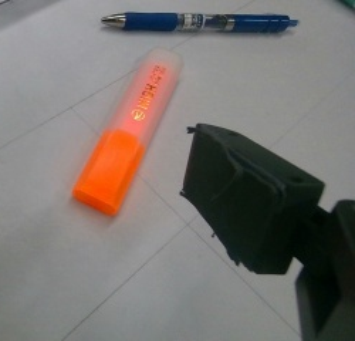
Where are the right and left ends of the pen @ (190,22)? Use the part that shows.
(297,23) and (101,21)
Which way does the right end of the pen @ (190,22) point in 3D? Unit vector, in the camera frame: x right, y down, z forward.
(0.91, -0.02, 0.42)
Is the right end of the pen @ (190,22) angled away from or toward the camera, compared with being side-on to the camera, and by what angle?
27 degrees away from the camera
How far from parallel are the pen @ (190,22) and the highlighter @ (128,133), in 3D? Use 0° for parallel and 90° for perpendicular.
59 degrees
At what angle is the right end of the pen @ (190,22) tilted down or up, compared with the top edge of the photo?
1 degree down
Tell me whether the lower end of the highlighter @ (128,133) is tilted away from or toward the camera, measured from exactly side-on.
Toward the camera
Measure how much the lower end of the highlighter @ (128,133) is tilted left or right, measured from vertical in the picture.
28 degrees left
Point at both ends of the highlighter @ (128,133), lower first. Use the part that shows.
(89,207) and (170,52)
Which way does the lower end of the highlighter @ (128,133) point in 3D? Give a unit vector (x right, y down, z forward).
(-0.28, 0.76, -0.58)
